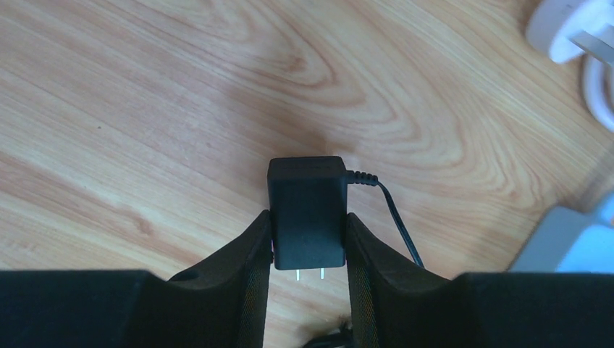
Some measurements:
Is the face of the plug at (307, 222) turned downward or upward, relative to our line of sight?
Down.
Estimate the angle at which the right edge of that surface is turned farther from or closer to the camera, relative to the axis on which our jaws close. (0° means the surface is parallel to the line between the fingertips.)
Farther by 3 degrees.
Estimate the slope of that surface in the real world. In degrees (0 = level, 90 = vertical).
5 degrees.
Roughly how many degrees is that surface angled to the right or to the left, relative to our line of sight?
Right by 1 degree.
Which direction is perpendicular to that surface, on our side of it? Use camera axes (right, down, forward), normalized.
[0.02, 0.37, -0.93]
